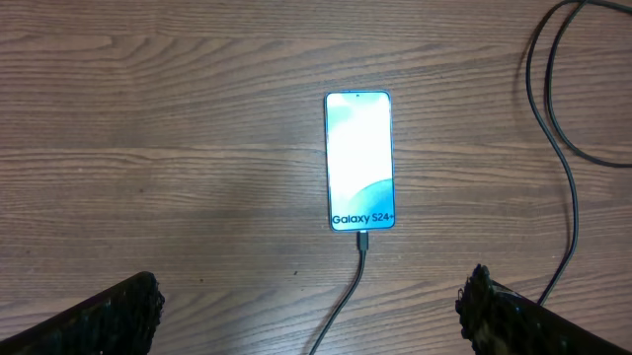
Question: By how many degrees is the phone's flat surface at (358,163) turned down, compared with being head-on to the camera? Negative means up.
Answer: -2

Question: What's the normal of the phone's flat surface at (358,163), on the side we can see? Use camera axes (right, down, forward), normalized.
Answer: [0.06, 0.00, -1.00]

